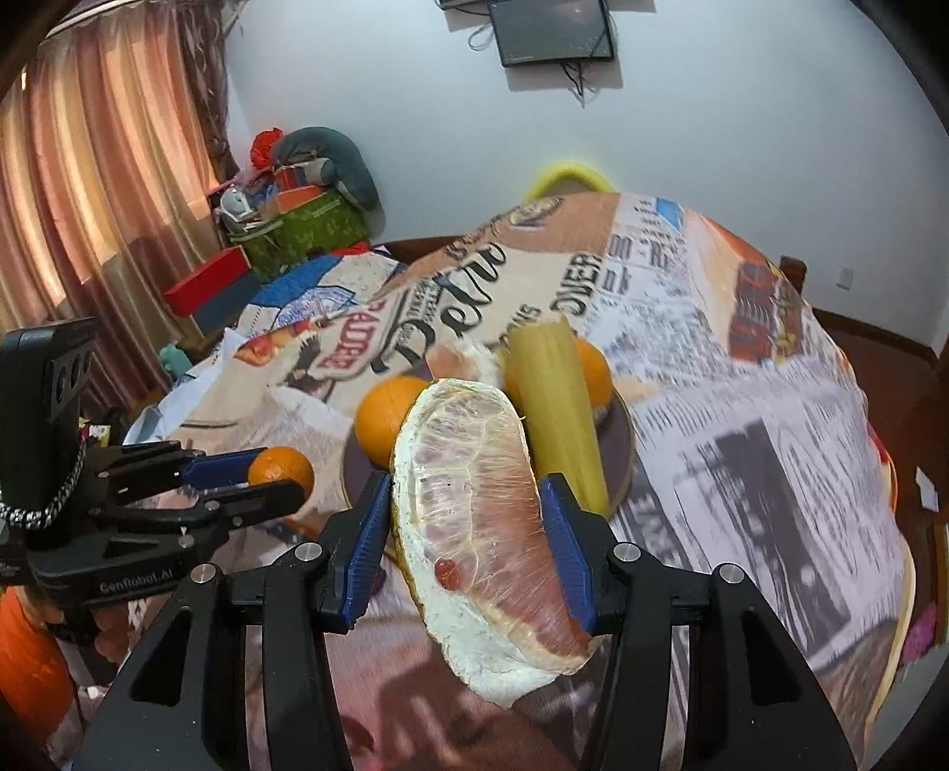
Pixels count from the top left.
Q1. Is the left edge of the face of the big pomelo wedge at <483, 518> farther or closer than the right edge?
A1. Closer.

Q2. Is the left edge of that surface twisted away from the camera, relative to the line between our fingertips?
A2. No.

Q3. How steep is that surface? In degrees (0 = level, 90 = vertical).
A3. 22 degrees.

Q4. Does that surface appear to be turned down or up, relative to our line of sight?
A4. Up.

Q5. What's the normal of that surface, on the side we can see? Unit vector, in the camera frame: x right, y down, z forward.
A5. x=0.22, y=-0.70, z=-0.68

